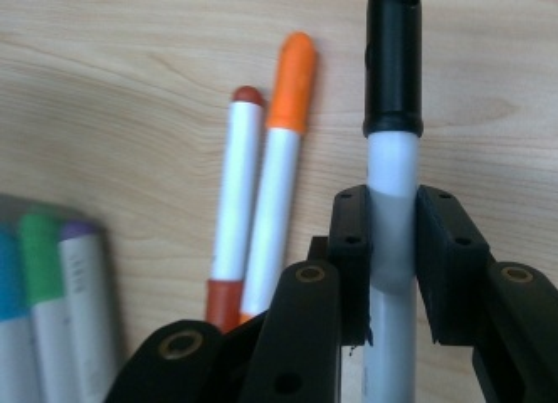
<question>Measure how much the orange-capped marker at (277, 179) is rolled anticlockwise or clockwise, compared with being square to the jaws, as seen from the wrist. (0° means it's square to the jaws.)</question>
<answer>9 degrees clockwise</answer>
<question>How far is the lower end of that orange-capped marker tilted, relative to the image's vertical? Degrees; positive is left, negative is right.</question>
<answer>9</answer>
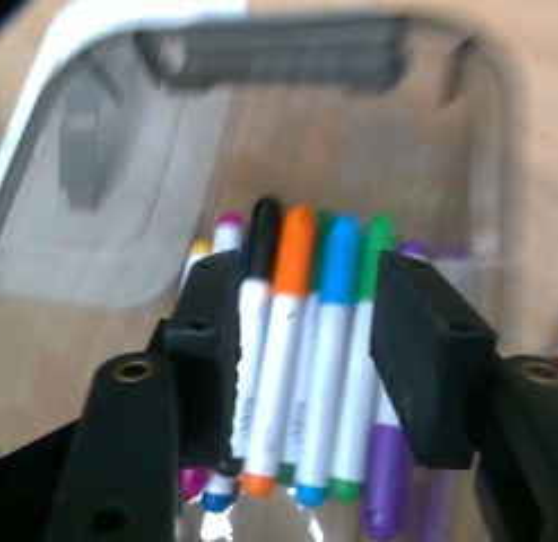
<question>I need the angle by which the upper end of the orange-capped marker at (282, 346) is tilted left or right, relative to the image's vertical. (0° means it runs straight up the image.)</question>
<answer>9 degrees right</answer>
